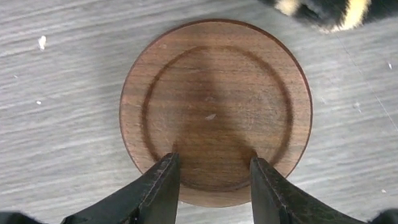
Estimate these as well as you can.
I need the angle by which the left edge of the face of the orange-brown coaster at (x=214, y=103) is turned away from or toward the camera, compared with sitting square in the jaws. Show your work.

Normal (right, down, forward): [-0.07, 0.23, -0.97]
Line between the fingertips: [1.00, 0.01, -0.06]
Result: Away by 1°.

